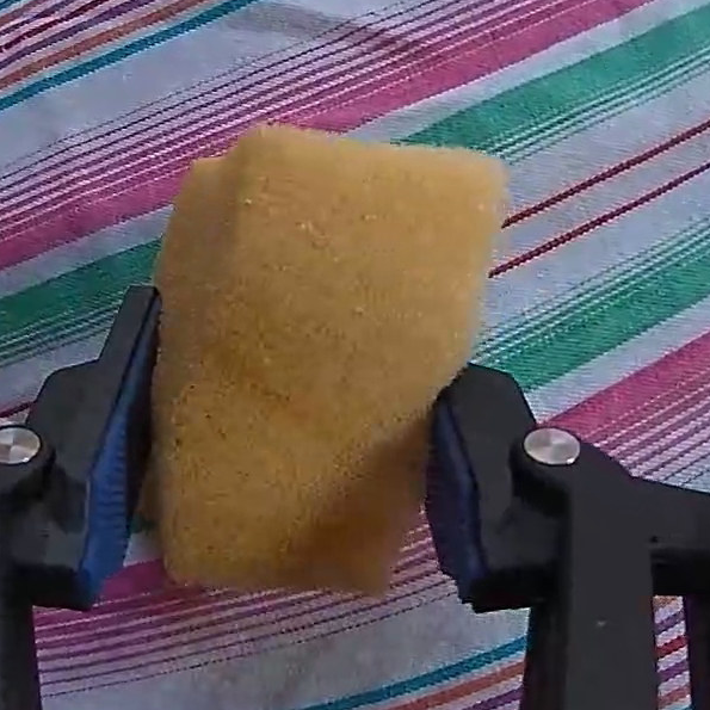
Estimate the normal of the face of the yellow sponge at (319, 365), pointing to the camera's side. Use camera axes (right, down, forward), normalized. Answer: x=0.04, y=0.28, z=-0.96
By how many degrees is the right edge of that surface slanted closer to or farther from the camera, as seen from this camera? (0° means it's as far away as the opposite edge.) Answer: 0 degrees.
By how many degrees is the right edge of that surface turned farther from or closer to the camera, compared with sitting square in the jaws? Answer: Closer by 4 degrees.
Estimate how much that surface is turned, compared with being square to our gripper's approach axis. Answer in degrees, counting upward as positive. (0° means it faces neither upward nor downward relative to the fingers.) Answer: 18
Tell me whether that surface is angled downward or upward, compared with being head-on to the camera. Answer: Down.
